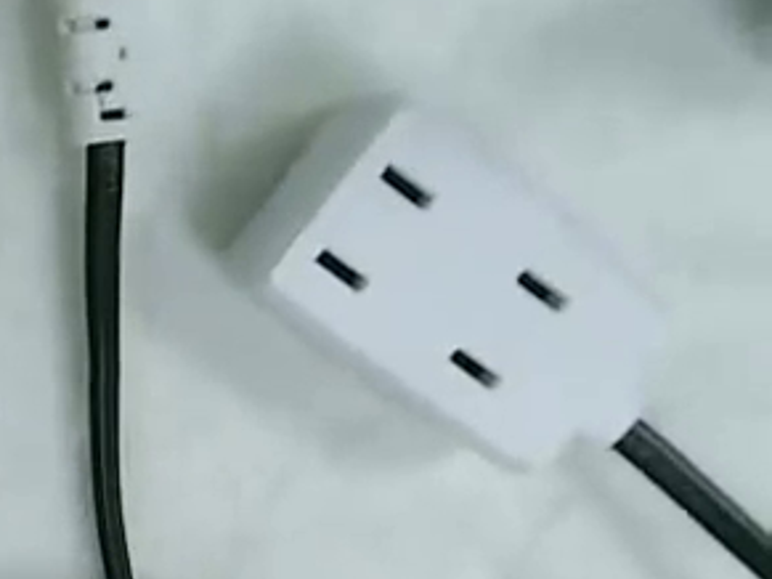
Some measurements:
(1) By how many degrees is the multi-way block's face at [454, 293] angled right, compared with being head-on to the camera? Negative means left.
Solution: 22
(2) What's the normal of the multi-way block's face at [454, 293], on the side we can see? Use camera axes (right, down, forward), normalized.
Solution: [0.32, 0.12, -0.94]
